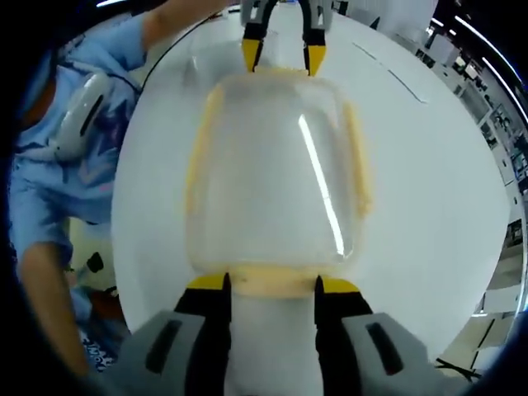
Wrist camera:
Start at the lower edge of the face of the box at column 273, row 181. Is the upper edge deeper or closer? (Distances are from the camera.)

Deeper

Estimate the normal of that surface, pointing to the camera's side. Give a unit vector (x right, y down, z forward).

[-0.03, -0.34, -0.94]

